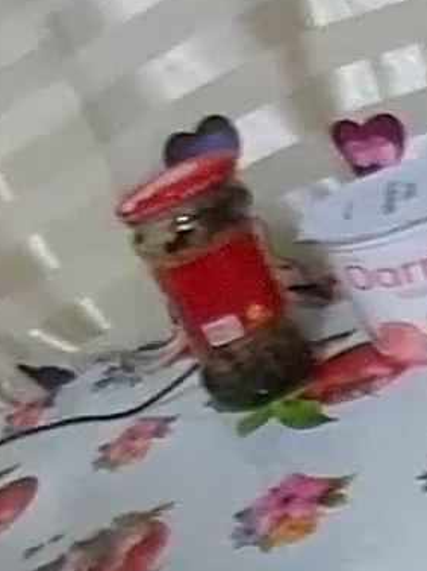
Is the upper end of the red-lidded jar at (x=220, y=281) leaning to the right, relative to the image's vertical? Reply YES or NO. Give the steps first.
Ends: upper (x=172, y=164); lower (x=270, y=399)
Result: NO
